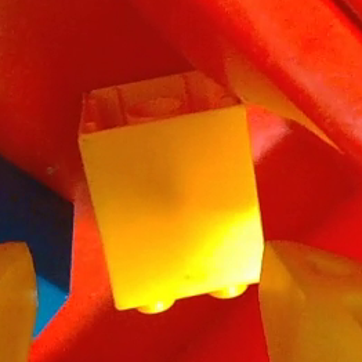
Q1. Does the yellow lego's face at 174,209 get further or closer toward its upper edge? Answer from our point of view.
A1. closer

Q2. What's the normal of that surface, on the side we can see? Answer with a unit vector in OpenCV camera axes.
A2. [0.13, 0.34, -0.93]

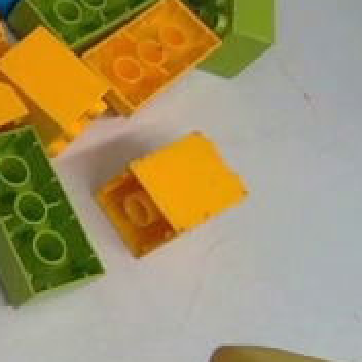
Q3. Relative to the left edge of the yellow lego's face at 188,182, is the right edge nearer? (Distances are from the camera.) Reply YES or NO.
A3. NO

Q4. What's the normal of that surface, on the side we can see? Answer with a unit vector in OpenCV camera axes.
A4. [0.50, -0.40, -0.77]

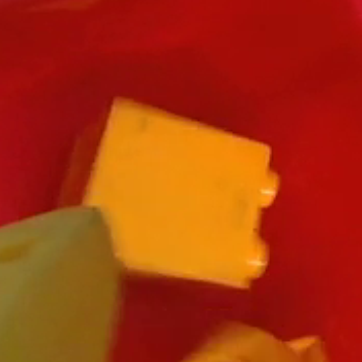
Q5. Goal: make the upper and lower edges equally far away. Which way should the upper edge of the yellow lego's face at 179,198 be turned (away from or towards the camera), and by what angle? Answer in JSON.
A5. {"turn": "towards", "degrees": 4}

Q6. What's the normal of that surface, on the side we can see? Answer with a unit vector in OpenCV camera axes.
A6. [0.41, -0.08, -0.91]

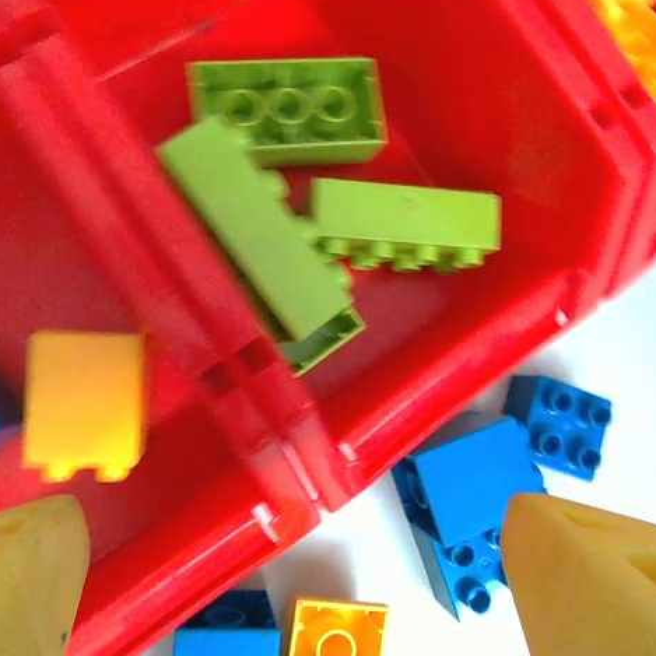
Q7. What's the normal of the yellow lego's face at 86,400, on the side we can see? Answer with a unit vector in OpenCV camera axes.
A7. [0.24, -0.09, -0.97]

